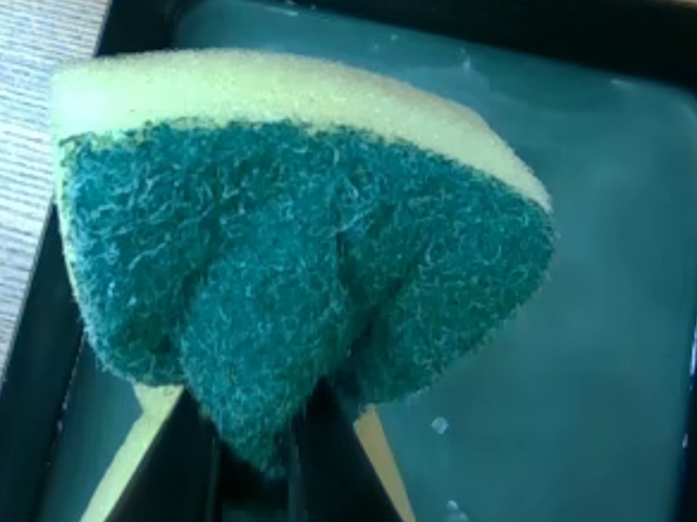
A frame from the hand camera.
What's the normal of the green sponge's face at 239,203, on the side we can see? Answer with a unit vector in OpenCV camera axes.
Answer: (0.20, 0.58, -0.79)
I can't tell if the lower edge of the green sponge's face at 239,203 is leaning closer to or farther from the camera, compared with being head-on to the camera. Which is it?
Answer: farther
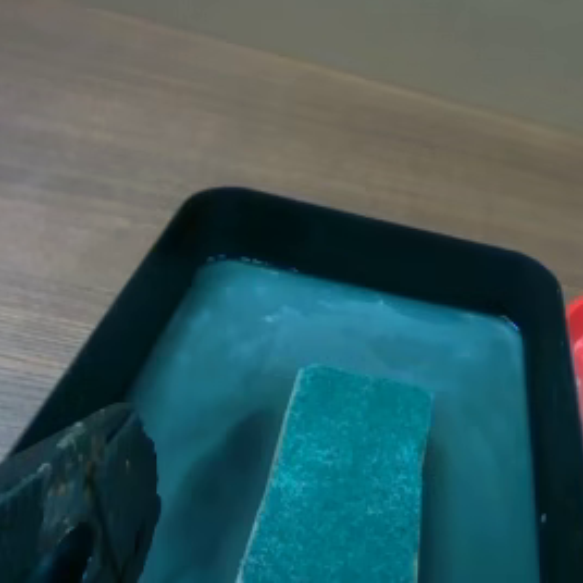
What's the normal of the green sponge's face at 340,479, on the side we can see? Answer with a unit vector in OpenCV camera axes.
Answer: (0.11, -0.74, -0.67)
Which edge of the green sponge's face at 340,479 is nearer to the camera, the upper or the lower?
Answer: lower
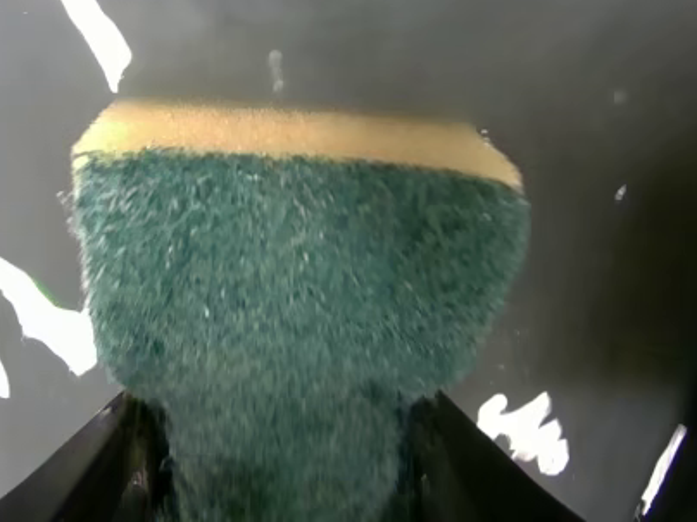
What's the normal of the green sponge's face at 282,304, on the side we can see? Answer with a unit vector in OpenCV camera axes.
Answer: (0.11, 0.39, -0.91)
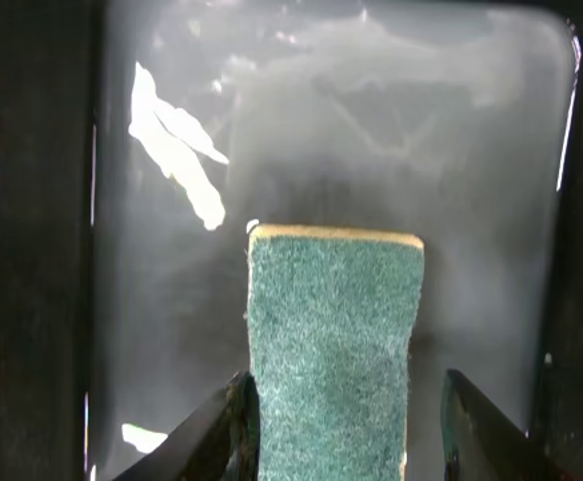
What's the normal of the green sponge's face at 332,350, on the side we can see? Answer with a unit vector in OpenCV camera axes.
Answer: (-0.10, 0.12, -0.99)
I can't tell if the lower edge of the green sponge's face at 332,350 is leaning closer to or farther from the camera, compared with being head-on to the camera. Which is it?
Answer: farther
